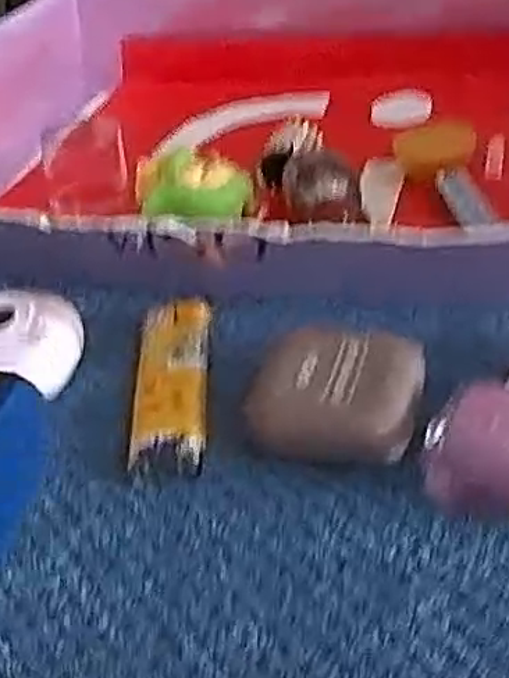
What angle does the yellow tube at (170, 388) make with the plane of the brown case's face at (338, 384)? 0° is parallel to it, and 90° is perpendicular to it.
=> 1°
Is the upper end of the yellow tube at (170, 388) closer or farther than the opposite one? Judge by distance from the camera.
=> farther
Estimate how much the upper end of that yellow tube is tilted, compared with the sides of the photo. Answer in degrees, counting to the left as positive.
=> -1
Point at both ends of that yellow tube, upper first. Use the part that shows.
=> (173, 297) and (169, 478)
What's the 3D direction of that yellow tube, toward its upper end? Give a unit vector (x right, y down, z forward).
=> (-0.05, -0.62, 0.79)
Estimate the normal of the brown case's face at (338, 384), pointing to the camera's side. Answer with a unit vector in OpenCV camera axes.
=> (-0.14, -0.76, -0.63)
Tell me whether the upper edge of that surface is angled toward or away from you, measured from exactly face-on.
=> away from me
